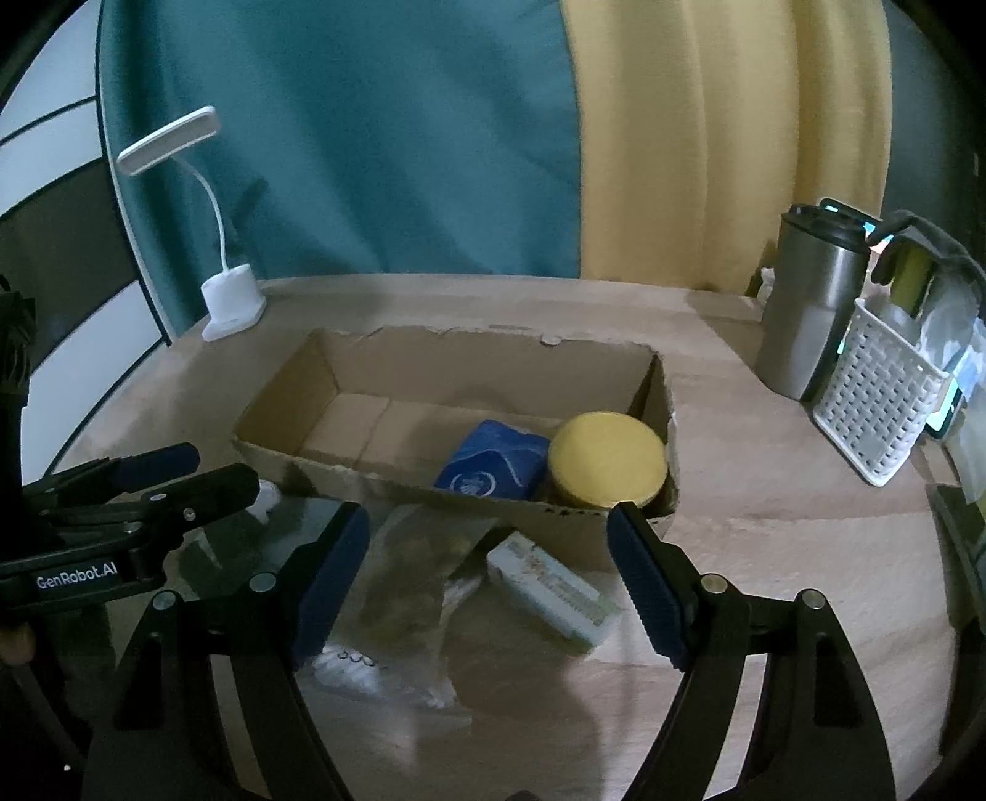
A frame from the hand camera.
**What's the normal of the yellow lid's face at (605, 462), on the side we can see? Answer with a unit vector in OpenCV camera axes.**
x=-0.09, y=-0.73, z=-0.68

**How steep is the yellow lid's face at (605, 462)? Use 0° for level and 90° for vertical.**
2 deg

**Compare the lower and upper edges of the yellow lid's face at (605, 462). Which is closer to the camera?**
the lower edge

